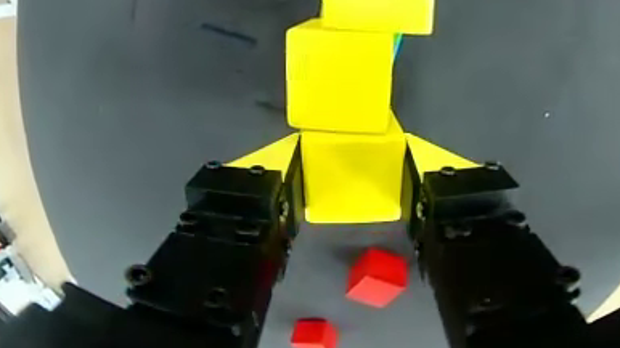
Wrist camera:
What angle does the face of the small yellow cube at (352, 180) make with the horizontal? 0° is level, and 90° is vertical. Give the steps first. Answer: Normal (right, down, forward): (-0.14, 0.43, -0.89)
Up: (-0.22, 0.53, -0.82)
Result: 8°
